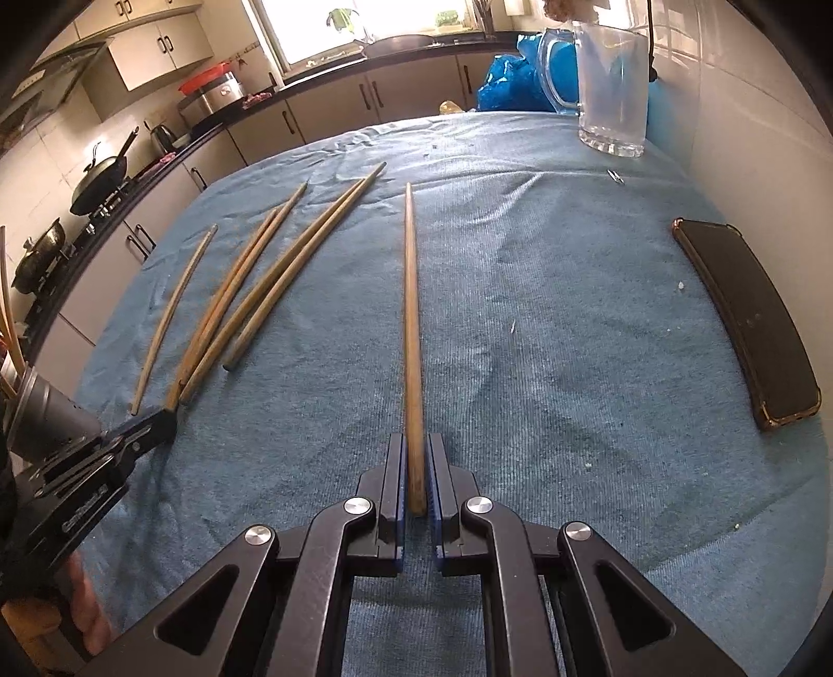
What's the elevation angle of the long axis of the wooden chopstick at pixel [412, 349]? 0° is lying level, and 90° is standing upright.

1 deg.

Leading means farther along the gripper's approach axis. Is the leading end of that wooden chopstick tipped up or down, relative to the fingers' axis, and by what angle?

42 deg up.

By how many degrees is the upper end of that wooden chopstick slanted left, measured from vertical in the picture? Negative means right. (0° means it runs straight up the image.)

1

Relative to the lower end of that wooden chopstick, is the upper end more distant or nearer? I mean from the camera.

More distant.

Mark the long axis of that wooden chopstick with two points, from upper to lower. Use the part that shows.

[408, 183] and [416, 515]

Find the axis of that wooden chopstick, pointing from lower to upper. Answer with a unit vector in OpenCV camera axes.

x=-0.03, y=-0.80, z=0.60

